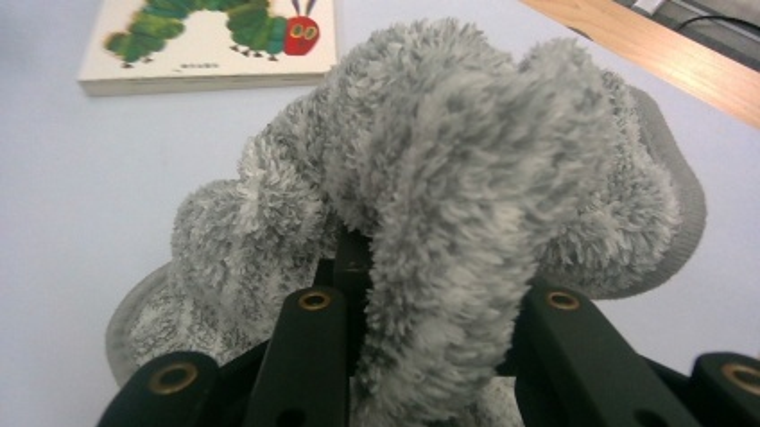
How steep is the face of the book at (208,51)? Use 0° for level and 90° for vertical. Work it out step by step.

Normal (right, down, forward): (0.06, -0.43, -0.90)
Up: (0.03, -0.44, -0.90)
Result: 2°

